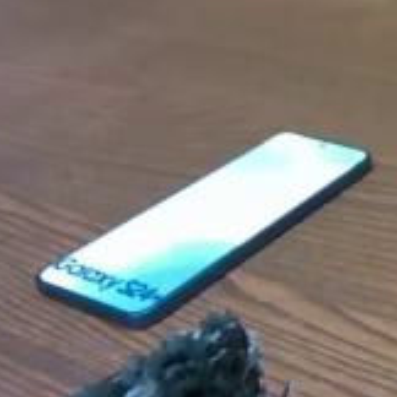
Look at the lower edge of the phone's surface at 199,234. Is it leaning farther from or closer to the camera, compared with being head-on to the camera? Closer.
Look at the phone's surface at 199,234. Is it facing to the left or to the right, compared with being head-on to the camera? Left.
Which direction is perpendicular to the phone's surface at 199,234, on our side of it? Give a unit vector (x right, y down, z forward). [-0.26, -0.83, -0.48]
